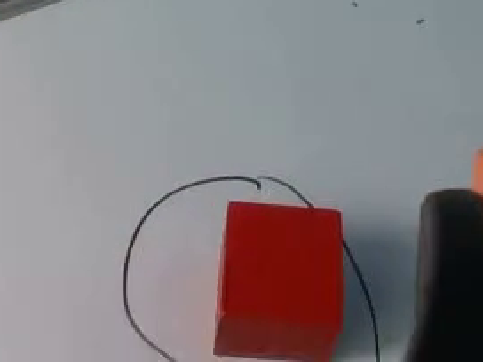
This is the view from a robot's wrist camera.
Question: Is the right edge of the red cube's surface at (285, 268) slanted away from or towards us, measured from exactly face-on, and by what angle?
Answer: away by 5°

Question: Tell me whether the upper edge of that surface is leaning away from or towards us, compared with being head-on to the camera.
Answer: away

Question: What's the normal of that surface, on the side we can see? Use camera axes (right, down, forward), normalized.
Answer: [0.05, -0.46, -0.89]

